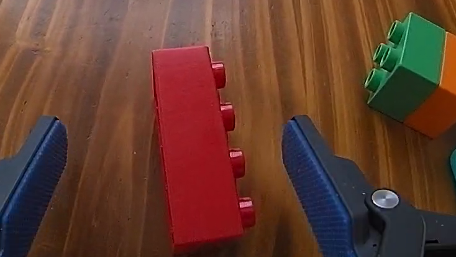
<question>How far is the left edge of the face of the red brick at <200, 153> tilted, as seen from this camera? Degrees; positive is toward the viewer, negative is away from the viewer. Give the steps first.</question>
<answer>Normal (right, down, forward): (0.11, -0.39, -0.91)
Result: 3</answer>
